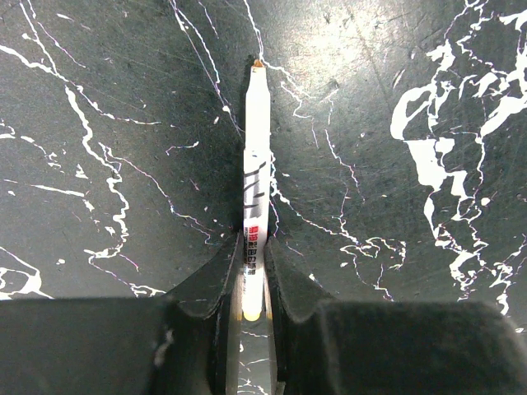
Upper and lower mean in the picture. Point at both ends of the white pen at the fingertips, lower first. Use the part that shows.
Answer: (252, 320) and (260, 59)
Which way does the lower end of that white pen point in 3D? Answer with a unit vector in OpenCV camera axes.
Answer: x=-0.04, y=0.86, z=0.52
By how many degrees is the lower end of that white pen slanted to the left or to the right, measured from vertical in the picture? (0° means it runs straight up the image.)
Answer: left by 2°
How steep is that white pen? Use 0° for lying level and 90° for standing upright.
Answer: 5°
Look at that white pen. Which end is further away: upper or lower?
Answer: lower
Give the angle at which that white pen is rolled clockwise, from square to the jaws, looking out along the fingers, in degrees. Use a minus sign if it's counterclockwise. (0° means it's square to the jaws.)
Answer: 2
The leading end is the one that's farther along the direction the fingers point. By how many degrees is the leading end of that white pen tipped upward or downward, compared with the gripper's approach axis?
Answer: up by 72°
